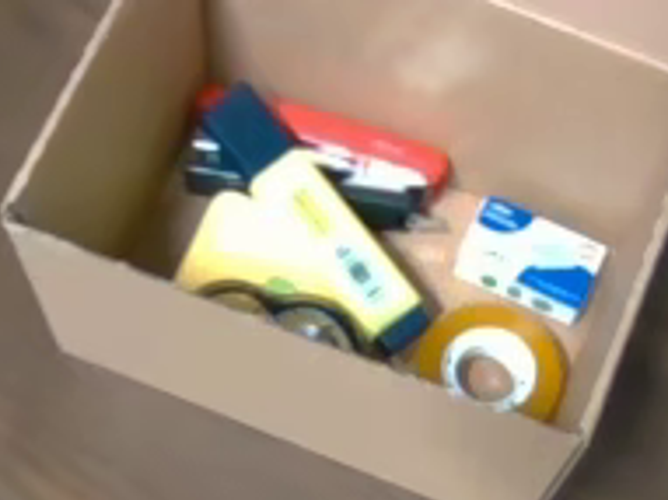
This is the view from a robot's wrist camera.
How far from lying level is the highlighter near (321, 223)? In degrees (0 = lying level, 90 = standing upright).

6 degrees

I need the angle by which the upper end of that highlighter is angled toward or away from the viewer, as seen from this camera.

18 degrees away

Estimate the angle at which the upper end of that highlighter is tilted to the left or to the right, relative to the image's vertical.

39 degrees left

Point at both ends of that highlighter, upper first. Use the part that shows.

(221, 98) and (415, 341)

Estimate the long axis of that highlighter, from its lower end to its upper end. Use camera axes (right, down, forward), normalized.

(-0.61, -0.74, 0.28)

